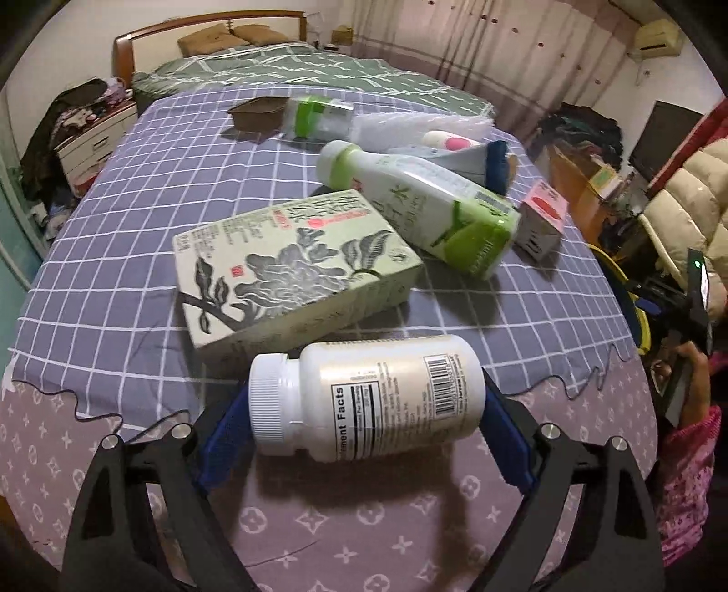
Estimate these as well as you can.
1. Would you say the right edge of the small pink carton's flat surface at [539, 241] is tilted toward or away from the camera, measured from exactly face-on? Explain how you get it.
Normal (right, down, forward): (-0.64, 0.51, -0.57)
Result: toward
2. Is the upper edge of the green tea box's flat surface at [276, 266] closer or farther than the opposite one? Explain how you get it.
Normal (right, down, forward): (0.22, -0.58, -0.78)
Result: farther
